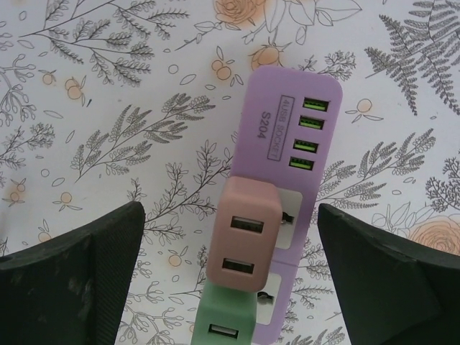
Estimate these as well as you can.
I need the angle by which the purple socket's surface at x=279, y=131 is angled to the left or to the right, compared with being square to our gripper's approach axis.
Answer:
4 degrees left
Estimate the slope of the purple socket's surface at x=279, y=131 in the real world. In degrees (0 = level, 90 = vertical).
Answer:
2 degrees
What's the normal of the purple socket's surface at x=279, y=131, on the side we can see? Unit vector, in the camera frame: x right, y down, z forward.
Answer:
[-0.06, 0.15, -0.99]
